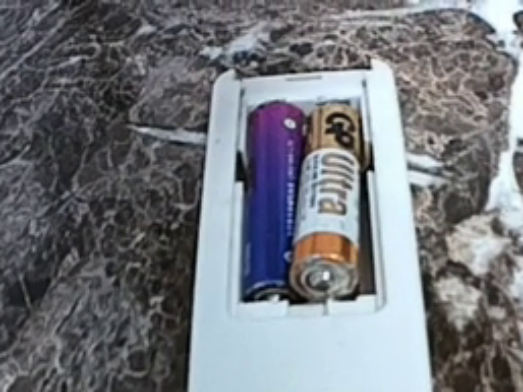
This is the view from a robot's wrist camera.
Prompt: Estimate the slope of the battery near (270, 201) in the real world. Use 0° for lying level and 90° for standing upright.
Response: 0°

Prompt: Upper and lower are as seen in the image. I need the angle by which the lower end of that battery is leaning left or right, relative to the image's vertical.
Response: 4° left

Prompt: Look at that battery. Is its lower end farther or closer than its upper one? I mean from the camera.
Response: closer

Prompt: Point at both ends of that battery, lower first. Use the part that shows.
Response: (263, 300) and (278, 102)

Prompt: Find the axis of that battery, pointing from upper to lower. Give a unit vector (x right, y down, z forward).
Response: [-0.06, 0.75, -0.66]

